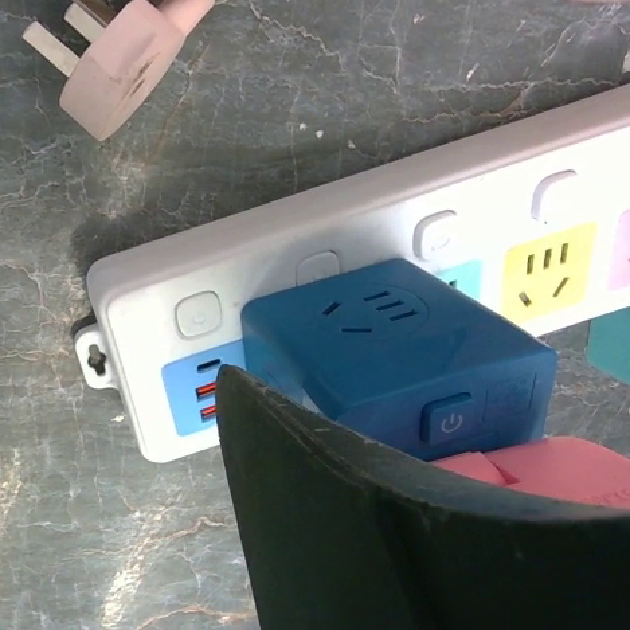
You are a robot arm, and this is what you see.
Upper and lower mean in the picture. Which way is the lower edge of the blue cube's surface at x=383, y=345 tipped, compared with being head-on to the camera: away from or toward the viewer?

Toward

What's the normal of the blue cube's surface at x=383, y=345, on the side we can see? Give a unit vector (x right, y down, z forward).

(-0.04, -0.84, -0.55)

